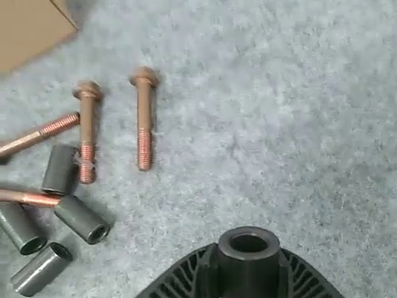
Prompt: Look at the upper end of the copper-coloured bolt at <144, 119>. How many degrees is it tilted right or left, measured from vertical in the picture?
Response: 0°

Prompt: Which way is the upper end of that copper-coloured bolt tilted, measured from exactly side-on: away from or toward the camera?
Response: away from the camera

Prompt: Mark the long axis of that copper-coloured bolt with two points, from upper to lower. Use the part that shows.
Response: <144, 66> and <144, 170>

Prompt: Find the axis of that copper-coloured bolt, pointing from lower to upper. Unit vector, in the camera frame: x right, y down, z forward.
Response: x=-0.01, y=-0.95, z=0.32

